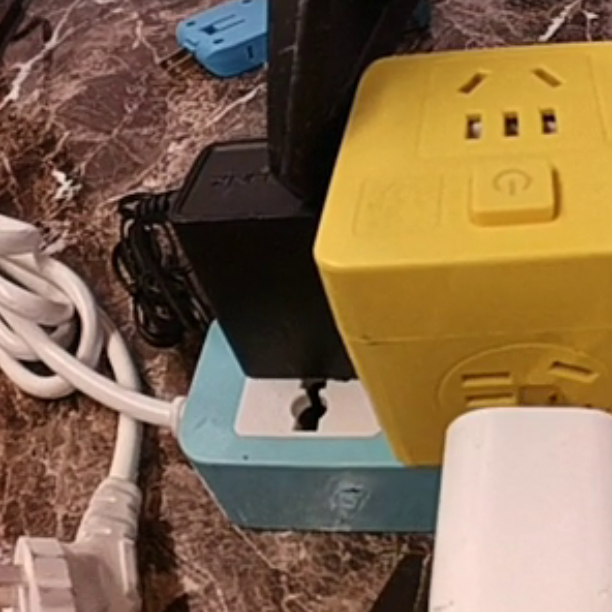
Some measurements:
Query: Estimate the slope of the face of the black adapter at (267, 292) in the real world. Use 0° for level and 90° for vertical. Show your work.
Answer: Normal (right, down, forward): [-0.20, 0.71, -0.68]
Up: [-0.23, -0.68, -0.69]
Result: 88 degrees
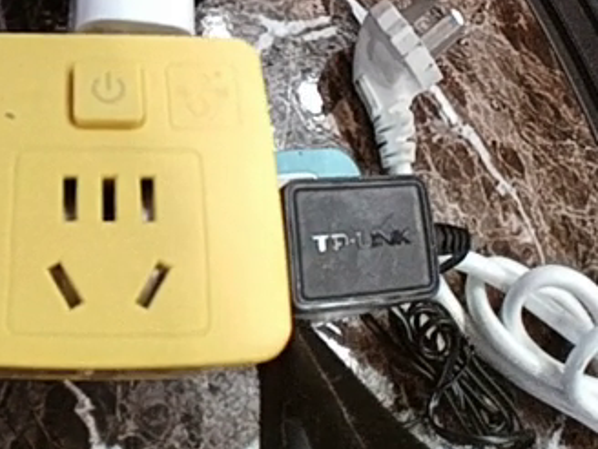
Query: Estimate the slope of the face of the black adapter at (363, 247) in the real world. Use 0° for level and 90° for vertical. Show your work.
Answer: Normal (right, down, forward): [0.39, -0.22, -0.90]
Up: [0.37, -0.22, -0.90]
Result: 1 degree
